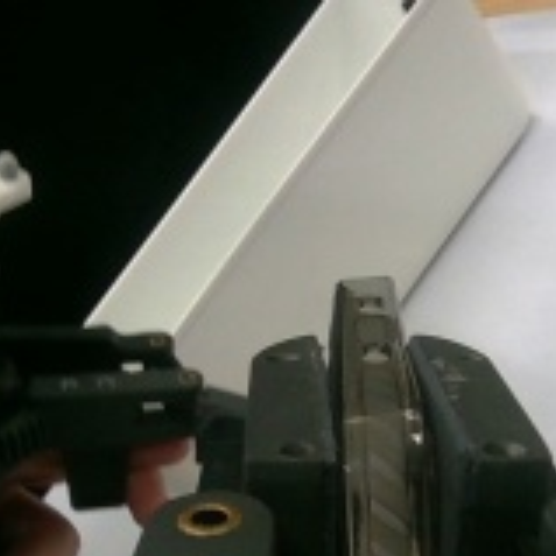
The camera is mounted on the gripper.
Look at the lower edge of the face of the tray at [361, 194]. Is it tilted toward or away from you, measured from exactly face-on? away
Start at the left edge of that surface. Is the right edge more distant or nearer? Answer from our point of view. more distant
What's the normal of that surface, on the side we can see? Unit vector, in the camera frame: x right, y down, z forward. [0.51, 0.23, -0.83]
